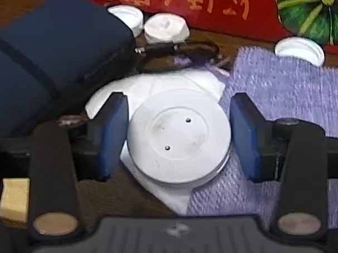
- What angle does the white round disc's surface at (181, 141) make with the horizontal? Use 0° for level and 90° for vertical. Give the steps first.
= Normal (right, down, forward): [-0.08, -0.40, -0.91]
Up: [-0.05, -0.66, -0.74]
Result: 18°.
